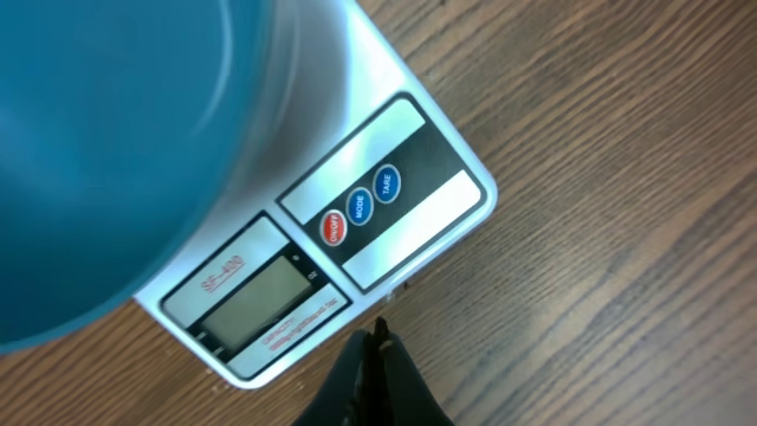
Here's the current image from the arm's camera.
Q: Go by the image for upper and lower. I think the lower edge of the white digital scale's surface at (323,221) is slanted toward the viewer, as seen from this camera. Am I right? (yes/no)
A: No.
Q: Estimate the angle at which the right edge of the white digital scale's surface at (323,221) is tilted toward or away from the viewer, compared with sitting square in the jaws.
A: 0°.
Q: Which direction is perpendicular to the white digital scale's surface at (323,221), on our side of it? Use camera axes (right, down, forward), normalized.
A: [0.00, 0.26, -0.97]
